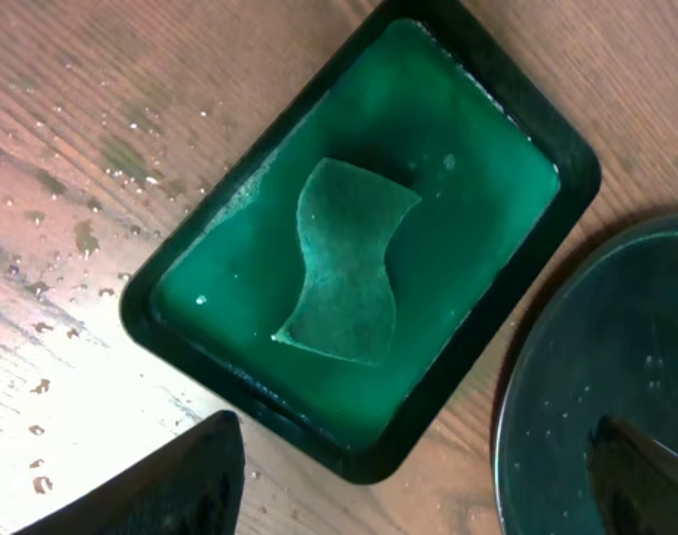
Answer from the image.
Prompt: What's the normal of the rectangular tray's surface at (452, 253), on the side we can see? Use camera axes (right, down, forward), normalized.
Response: [0.18, 0.06, -0.98]

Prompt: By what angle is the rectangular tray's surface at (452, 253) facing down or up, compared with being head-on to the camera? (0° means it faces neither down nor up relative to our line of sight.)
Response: down by 2°

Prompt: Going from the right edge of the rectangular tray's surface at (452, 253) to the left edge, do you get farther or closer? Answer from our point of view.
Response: closer

